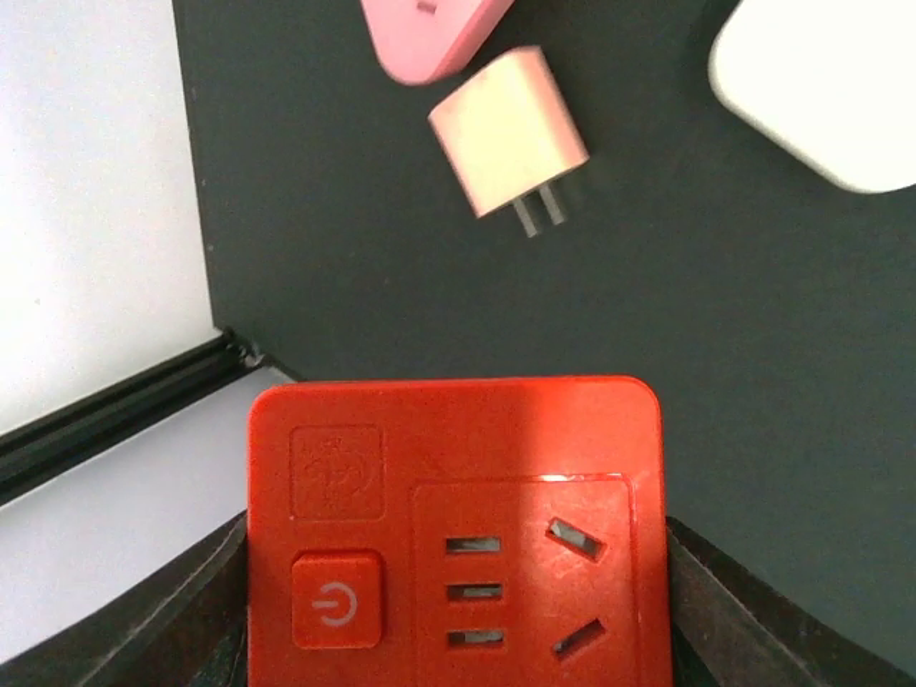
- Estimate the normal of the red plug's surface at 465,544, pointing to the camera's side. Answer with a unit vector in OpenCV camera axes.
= x=0.00, y=-0.03, z=-1.00
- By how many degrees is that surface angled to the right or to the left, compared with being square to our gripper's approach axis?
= 1 degree to the right
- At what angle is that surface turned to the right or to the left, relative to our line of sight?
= 1 degree to the right
